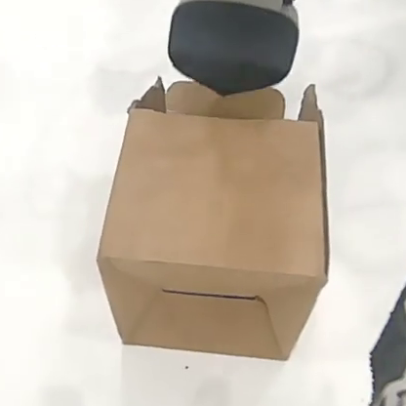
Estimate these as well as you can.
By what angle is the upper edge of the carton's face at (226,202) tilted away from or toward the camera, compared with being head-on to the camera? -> Away by 38°
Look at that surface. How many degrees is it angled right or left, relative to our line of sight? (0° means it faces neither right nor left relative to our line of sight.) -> Right by 6°
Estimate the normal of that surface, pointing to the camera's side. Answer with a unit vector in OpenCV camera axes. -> [0.04, -0.62, -0.79]
